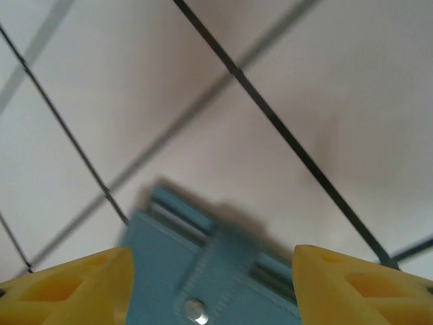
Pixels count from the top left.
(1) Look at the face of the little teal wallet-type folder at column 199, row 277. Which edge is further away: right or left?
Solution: the left edge
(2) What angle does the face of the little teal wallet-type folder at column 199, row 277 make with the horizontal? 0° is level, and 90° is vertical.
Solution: 5 deg
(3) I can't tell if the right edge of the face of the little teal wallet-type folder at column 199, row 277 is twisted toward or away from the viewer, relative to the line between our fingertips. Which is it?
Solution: toward the viewer
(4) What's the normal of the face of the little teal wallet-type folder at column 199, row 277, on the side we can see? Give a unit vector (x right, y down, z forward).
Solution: x=-0.34, y=0.06, z=-0.94
